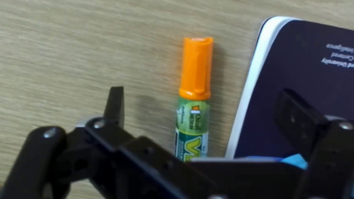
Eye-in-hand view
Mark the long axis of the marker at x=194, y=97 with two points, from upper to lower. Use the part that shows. x=198, y=36 and x=189, y=161
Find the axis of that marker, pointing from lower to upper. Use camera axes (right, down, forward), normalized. (0.06, -0.96, -0.28)
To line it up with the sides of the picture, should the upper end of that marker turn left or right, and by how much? Turn it left by 4°.
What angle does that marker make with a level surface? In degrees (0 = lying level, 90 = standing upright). 6°.
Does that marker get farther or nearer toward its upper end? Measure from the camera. Nearer.
